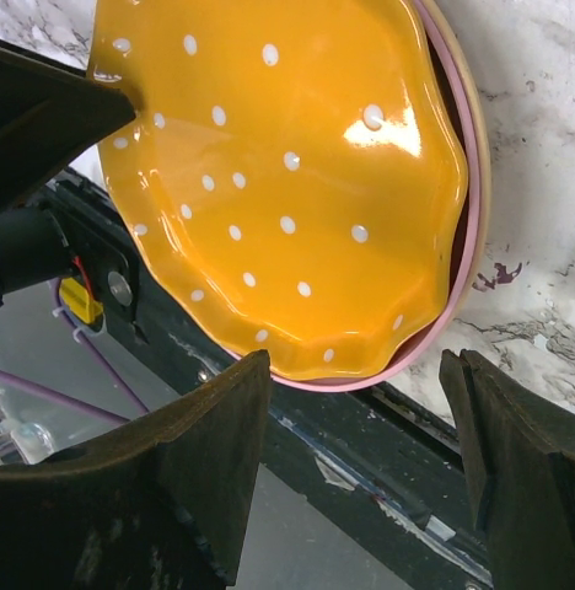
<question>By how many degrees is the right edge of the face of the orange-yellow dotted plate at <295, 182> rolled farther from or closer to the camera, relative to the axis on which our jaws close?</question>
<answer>closer to the camera by 30 degrees</answer>
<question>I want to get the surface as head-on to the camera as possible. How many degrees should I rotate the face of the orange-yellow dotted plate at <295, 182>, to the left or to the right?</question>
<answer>turn it to the right by 41 degrees</answer>
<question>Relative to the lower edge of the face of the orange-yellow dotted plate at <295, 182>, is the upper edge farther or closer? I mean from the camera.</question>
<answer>closer</answer>
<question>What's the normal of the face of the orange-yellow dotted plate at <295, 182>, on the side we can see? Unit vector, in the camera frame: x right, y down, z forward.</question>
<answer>(-0.64, 0.42, -0.65)</answer>
